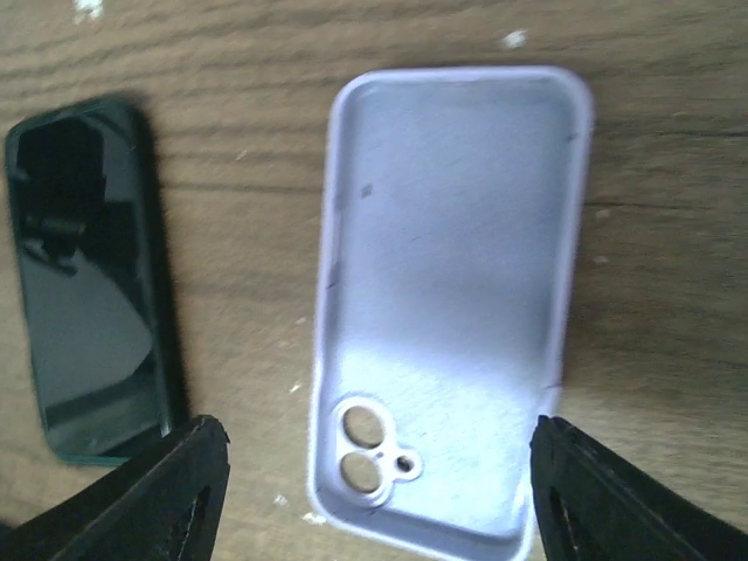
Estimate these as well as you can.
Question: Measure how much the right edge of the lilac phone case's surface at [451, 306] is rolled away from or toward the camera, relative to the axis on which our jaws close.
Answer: toward the camera by 15°

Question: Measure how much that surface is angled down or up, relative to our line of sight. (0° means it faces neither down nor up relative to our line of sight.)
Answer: down by 9°

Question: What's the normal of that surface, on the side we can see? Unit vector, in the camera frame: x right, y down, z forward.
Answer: [-0.27, 0.10, -0.96]

